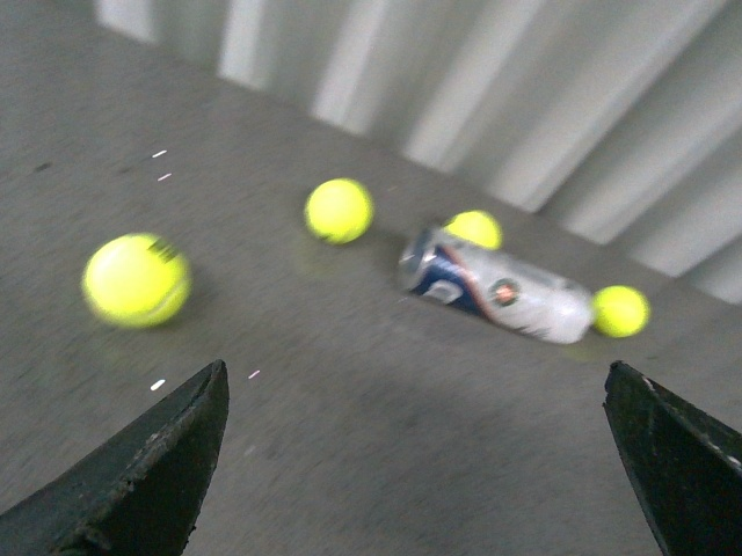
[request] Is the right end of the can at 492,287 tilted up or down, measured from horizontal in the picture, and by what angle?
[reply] Down by 21 deg.
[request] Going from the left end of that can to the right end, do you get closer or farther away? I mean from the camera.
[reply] Farther away.
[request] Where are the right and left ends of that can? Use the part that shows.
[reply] 591,324 and 402,252
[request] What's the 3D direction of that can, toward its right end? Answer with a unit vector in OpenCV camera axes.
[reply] x=0.91, y=0.33, z=0.25
